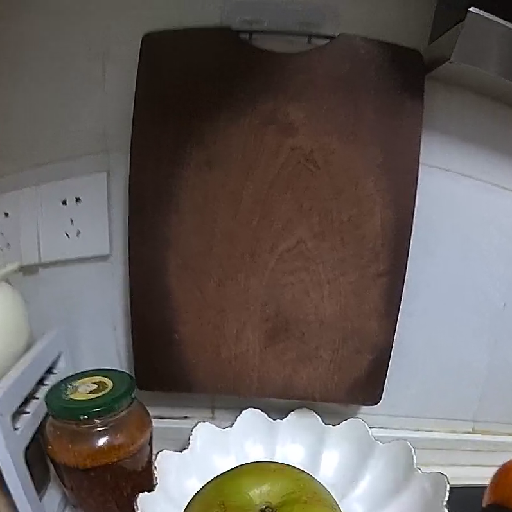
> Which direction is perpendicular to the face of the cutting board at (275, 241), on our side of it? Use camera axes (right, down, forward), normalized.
x=-0.03, y=0.12, z=-0.99
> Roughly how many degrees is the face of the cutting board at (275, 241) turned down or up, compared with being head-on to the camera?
5° down
